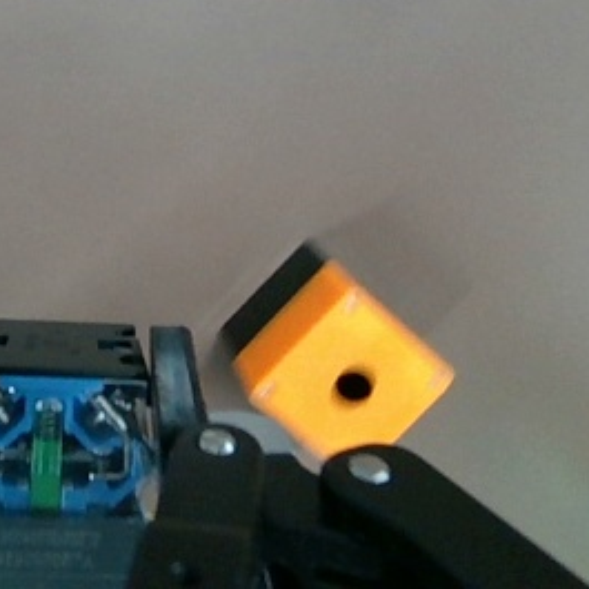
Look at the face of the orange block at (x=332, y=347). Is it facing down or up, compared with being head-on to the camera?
down

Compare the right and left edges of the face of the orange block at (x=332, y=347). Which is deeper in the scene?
the right edge

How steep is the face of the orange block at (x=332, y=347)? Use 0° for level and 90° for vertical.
1°

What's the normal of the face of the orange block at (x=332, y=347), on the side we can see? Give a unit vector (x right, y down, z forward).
x=0.31, y=0.42, z=-0.85

